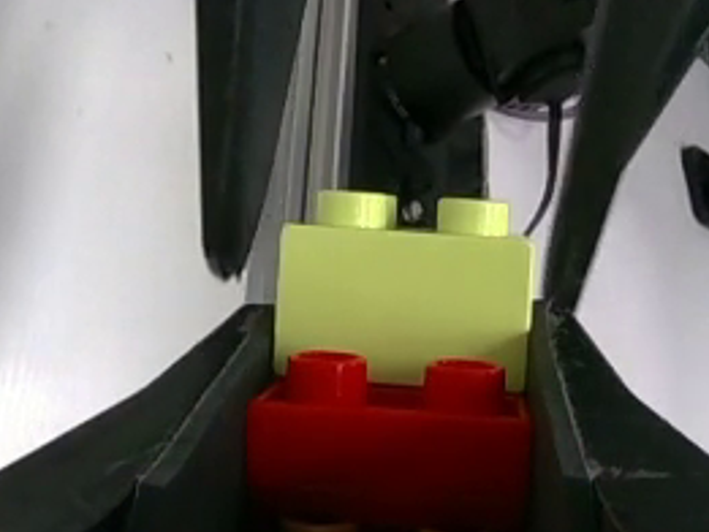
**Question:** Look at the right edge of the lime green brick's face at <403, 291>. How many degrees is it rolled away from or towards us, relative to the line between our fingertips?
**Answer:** 1 deg towards

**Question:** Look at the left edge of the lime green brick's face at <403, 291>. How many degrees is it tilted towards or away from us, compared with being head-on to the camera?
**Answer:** 2 deg away

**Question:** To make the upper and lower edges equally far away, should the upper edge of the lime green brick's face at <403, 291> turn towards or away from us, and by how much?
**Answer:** 0 deg

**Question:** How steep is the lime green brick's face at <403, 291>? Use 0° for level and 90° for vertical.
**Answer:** 55 deg

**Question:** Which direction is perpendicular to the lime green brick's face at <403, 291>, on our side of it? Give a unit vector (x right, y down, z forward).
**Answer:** x=-0.08, y=-0.02, z=-1.00

